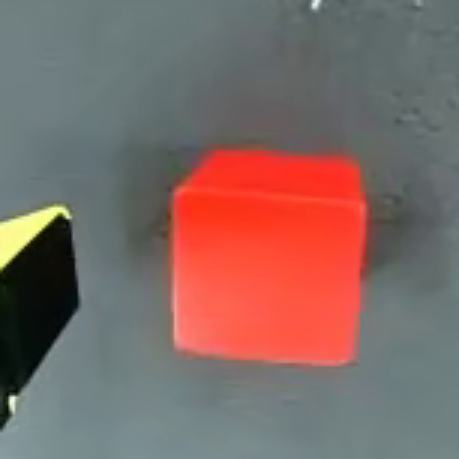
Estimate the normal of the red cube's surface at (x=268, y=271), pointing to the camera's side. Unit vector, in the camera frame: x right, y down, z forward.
(-0.10, 0.33, -0.94)

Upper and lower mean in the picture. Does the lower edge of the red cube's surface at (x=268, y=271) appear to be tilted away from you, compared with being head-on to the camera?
Yes

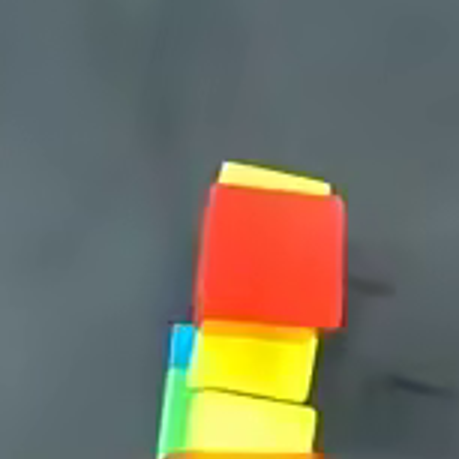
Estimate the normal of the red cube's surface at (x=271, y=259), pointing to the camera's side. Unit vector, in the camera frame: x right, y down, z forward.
(0.08, -0.27, -0.96)

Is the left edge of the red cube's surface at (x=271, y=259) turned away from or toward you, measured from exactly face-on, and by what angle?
Toward by 8 degrees

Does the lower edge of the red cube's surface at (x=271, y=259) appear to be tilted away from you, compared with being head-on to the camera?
No

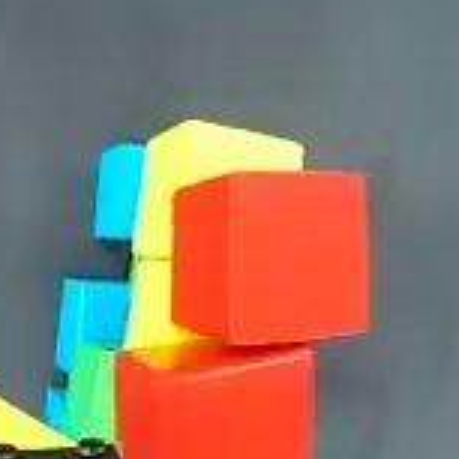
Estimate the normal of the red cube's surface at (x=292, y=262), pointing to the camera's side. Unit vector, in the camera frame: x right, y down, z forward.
(0.41, -0.06, -0.91)

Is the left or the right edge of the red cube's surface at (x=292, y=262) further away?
Right

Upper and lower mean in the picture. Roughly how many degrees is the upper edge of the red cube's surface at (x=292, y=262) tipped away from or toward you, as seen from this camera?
Away by 1 degree

